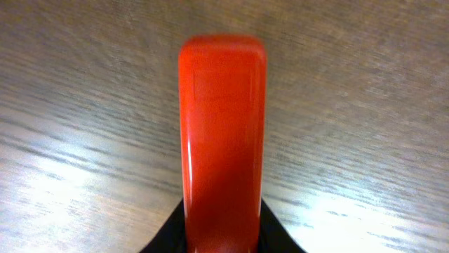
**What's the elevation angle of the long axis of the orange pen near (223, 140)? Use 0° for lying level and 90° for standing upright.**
6°

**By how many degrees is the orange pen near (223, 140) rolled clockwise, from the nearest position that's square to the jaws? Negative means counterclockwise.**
-1

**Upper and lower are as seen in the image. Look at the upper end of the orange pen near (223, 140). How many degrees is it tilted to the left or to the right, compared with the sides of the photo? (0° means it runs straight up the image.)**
0°

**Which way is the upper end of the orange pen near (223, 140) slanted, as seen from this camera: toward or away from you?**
toward

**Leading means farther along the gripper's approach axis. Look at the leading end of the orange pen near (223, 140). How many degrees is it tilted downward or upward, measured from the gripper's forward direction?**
75° up

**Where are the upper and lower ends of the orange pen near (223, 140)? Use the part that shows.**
(223, 34) and (223, 252)

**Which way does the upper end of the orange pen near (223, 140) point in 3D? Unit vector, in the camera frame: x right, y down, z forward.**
(0.00, -0.98, -0.20)

